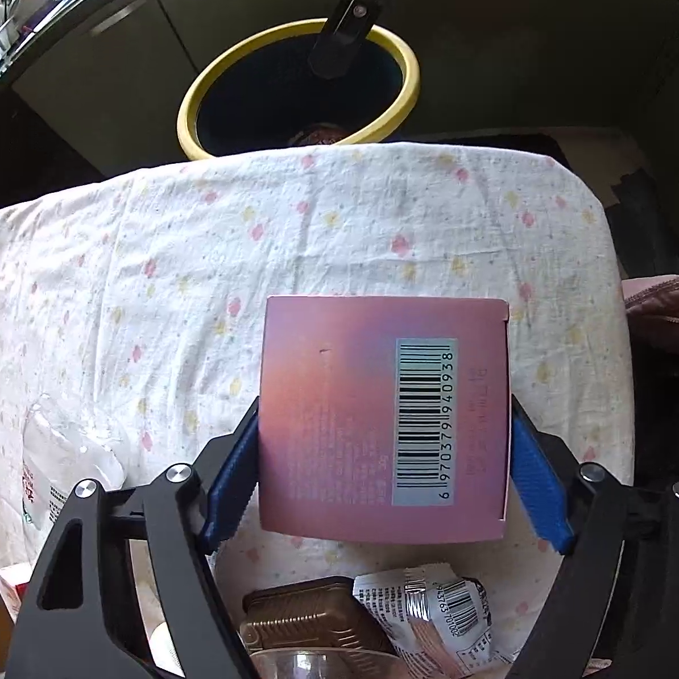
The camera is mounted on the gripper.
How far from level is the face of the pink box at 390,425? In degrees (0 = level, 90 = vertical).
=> 1 degree
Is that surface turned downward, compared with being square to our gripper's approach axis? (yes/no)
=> no
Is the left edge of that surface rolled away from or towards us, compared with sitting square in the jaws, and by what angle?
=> 3 degrees away
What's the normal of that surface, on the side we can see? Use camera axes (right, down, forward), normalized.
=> x=-0.15, y=-0.18, z=-0.97
